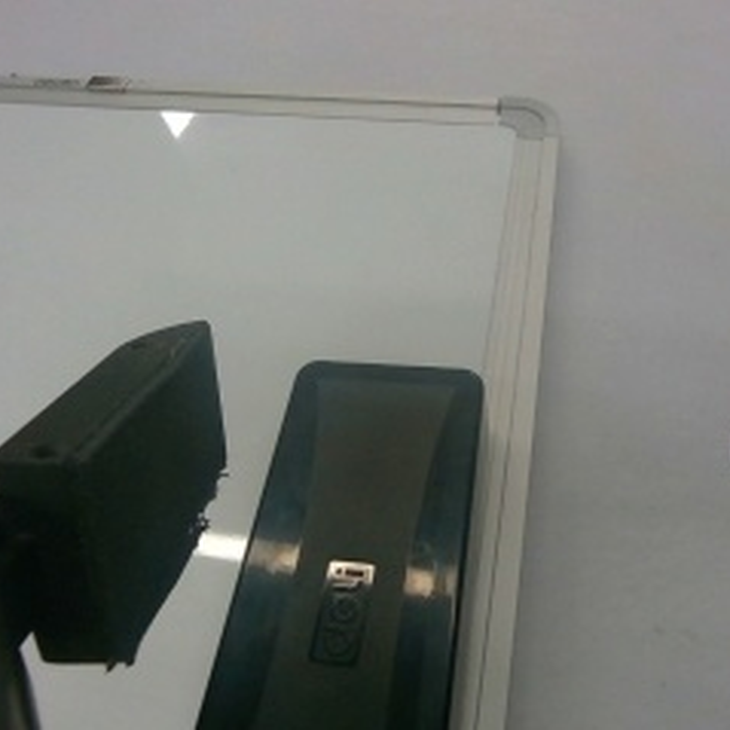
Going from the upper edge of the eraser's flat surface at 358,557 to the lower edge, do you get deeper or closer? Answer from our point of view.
Closer
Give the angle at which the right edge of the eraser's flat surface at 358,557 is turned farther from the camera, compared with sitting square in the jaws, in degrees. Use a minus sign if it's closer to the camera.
-3
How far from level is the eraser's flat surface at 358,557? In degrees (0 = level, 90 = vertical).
1°
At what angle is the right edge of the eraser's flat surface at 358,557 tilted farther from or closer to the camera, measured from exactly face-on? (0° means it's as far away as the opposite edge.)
8° closer
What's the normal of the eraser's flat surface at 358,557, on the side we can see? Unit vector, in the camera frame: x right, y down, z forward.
x=-0.12, y=-0.56, z=-0.82
